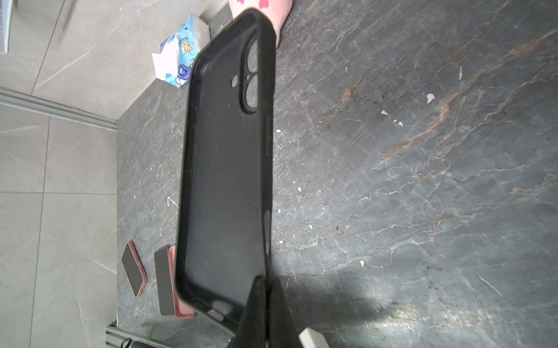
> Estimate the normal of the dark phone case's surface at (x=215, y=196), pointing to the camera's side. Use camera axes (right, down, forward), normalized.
(-0.59, -0.10, -0.80)
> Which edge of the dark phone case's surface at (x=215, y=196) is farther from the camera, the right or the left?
left
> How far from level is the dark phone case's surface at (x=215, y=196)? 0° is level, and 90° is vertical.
6°
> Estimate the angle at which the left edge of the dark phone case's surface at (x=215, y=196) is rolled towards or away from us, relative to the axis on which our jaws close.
away by 40°
